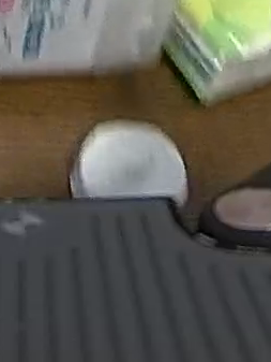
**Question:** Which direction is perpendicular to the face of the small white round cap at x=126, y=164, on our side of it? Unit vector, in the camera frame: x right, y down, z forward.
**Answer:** [0.29, -0.46, -0.84]

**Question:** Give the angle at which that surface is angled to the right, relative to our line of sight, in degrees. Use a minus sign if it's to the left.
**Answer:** 18

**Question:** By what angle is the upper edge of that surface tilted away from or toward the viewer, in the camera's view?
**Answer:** 30° away.

